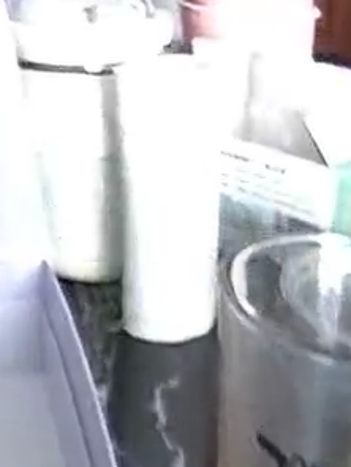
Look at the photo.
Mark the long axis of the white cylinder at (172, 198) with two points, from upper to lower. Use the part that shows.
(174, 54) and (164, 343)
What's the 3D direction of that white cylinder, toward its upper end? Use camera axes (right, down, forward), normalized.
[0.07, -0.92, -0.38]
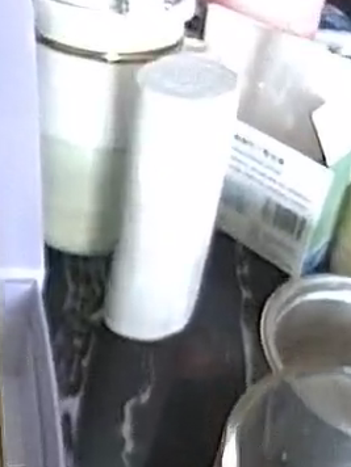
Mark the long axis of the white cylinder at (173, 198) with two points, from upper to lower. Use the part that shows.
(197, 55) and (142, 341)
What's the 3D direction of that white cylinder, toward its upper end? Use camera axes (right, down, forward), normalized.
[0.18, -0.81, -0.56]
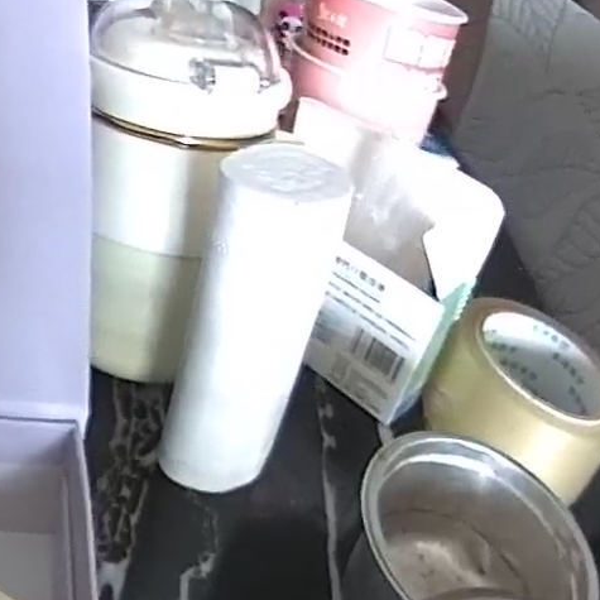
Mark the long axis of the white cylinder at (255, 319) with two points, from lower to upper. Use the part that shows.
(206, 493) and (295, 143)
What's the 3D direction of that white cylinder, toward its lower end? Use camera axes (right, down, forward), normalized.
[-0.25, 0.82, 0.51]
